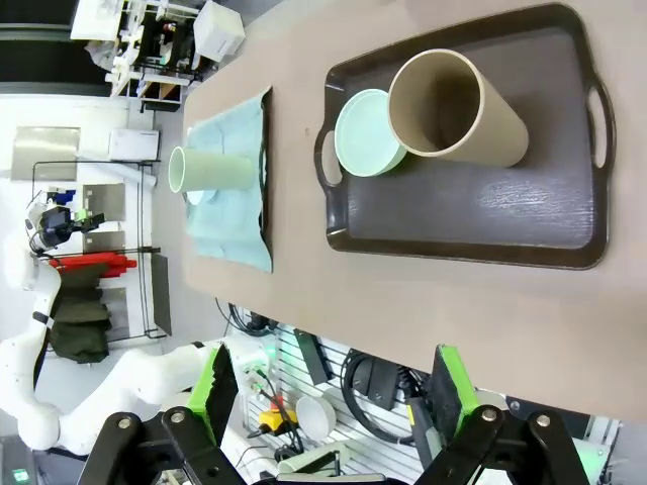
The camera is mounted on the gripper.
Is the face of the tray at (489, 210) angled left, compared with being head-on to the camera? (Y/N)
Y

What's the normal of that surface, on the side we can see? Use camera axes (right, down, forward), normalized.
(-0.73, 0.05, -0.68)

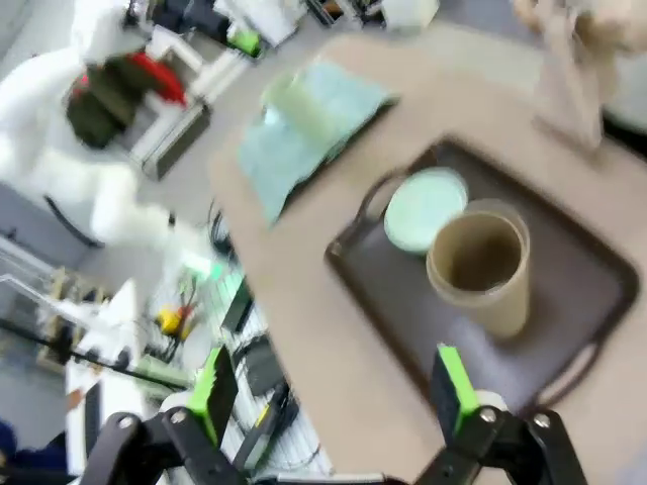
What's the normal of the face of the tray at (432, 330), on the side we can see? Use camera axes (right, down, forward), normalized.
(-0.55, -0.45, -0.70)

